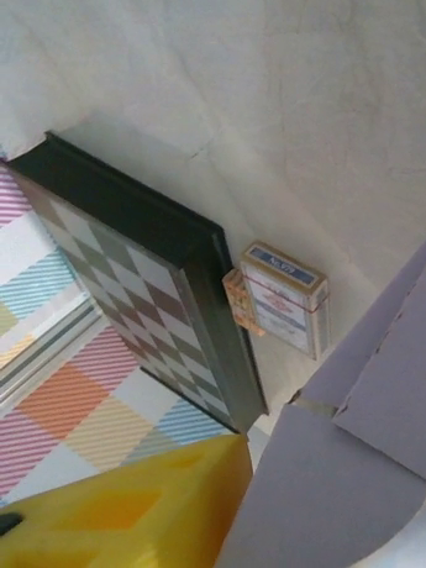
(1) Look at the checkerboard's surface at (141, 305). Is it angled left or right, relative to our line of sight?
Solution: Left.
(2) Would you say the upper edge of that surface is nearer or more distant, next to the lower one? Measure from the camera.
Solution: Nearer.
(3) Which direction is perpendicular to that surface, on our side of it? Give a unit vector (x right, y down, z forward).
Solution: [-0.66, 0.67, -0.35]
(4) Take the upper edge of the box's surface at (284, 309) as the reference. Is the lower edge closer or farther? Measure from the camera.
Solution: Farther.
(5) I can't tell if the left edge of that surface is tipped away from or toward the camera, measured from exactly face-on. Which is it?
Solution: Away.
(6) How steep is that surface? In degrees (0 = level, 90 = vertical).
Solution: 0 deg.
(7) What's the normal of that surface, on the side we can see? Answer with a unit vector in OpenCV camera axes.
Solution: [-0.65, 0.67, -0.35]
